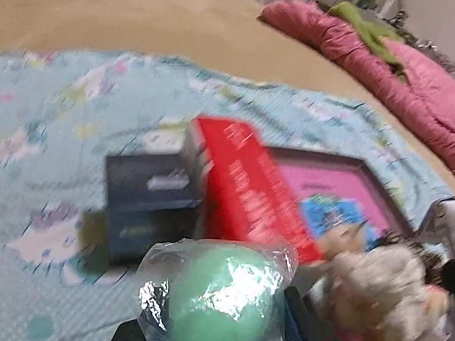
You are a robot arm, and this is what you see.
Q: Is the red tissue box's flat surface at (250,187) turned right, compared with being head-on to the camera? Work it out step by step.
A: Normal (right, down, forward): x=0.27, y=-0.75, z=-0.60
Result: Yes.
